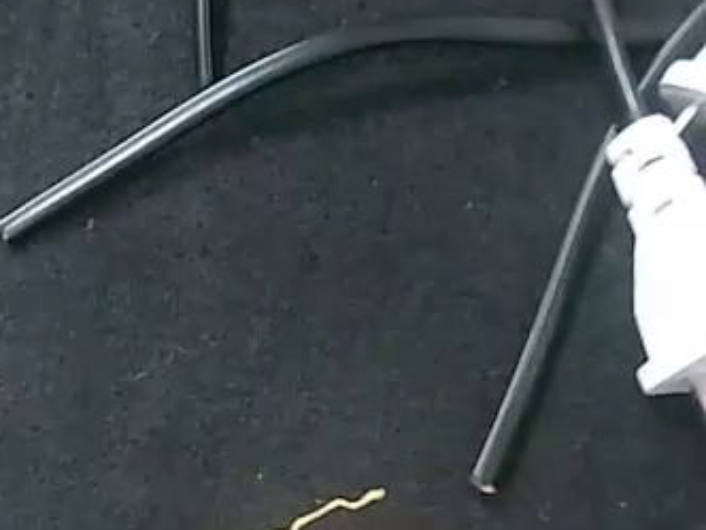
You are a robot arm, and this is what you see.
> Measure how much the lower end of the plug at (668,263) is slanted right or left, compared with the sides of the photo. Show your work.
Ends: lower (680,409); upper (654,115)
Result: 5 degrees right
